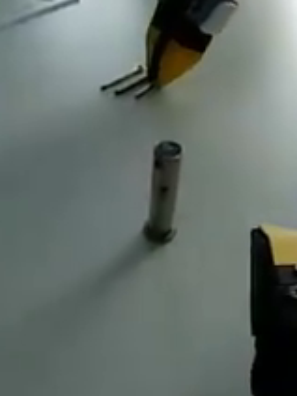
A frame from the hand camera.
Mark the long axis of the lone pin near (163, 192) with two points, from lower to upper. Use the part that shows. (157, 244) and (169, 140)
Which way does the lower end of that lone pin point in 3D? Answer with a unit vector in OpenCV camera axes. x=-0.05, y=0.69, z=0.72
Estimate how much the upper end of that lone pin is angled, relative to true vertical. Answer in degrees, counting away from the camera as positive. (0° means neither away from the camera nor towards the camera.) 1
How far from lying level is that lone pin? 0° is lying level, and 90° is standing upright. 89°
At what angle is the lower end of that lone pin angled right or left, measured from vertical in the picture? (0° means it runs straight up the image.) 6° left
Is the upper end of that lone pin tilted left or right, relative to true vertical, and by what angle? 0°
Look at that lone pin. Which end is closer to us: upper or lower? upper
